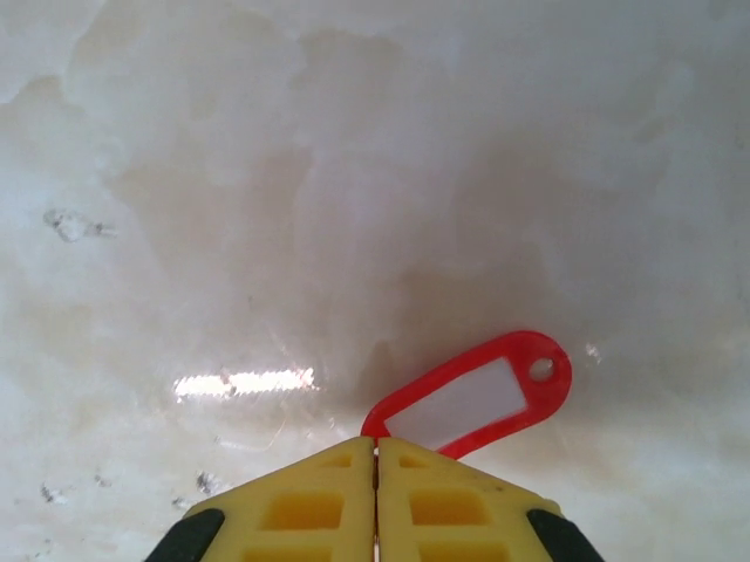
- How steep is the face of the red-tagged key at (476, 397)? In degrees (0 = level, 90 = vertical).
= 2°
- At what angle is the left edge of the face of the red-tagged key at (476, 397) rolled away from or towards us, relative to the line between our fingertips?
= away by 5°
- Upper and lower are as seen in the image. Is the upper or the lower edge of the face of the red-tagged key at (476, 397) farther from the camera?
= lower
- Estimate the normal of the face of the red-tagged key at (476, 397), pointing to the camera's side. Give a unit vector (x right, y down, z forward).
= x=-0.08, y=0.27, z=-0.96
